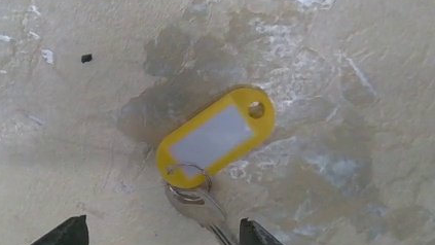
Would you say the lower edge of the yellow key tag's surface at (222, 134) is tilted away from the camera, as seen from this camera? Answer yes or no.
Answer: Yes.
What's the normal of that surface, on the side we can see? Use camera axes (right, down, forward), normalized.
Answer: x=0.02, y=0.27, z=-0.96
